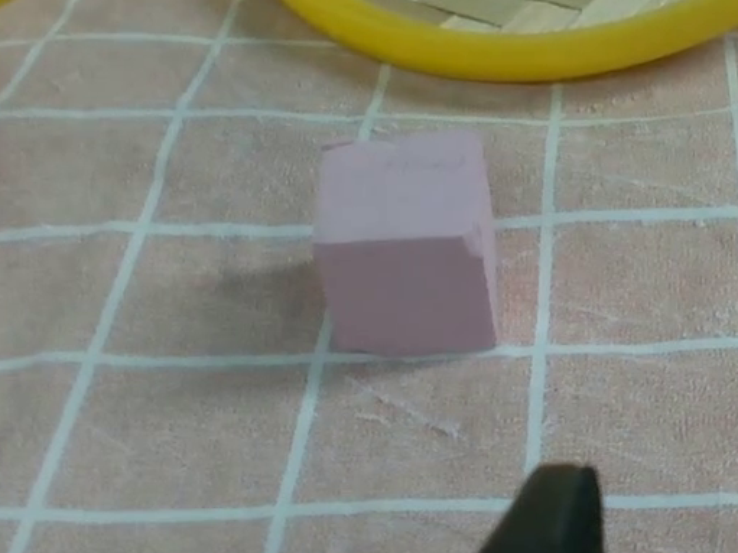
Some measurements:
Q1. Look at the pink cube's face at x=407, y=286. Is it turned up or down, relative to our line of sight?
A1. Down.

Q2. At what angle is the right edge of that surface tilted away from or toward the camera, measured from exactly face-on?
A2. 5 degrees toward.

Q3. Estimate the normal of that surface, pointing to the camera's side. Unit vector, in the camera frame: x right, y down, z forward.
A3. x=-0.09, y=0.70, z=-0.70

